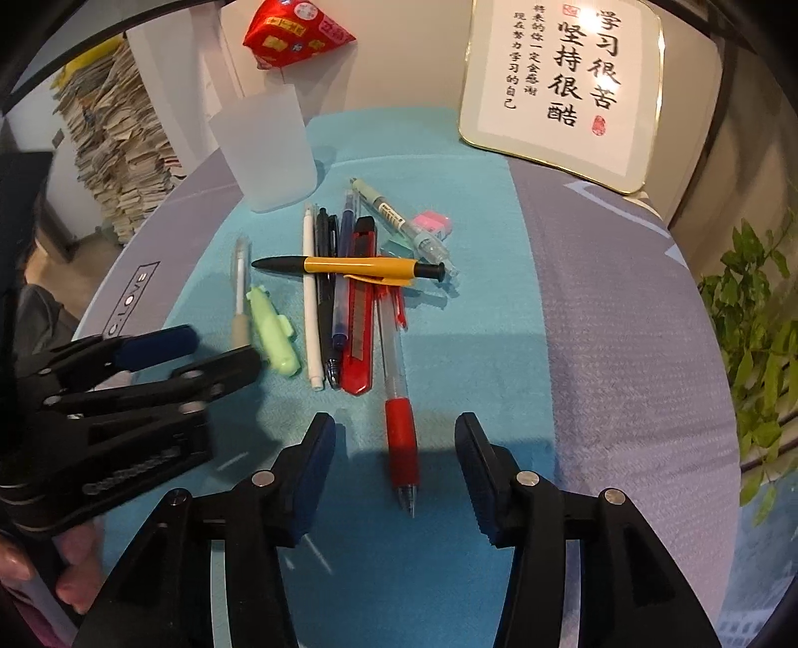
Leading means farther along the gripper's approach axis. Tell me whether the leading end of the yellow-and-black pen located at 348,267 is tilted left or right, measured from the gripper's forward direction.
Left.
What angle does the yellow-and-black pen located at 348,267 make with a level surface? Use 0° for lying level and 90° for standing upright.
6 deg.
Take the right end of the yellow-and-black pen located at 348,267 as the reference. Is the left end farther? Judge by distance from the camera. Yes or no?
Yes.
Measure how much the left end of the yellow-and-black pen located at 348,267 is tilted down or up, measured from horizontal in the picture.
4 deg up.
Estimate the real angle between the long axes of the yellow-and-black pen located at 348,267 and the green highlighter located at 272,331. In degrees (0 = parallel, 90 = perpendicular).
41 deg.
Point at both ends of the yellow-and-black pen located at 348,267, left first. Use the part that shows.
251,263 and 445,276
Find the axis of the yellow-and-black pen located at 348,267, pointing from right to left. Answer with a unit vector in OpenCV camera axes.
x=-0.93, y=-0.15, z=0.33
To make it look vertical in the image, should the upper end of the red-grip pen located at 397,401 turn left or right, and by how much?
Turn it 6 deg right.
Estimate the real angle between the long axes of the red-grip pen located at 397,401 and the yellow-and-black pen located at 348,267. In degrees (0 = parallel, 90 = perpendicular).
66 deg.
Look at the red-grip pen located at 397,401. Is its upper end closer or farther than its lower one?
Farther.
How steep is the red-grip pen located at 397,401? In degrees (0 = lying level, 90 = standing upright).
4 deg.
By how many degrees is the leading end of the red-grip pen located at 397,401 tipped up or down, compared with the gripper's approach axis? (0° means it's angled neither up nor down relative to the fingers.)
40 deg up.
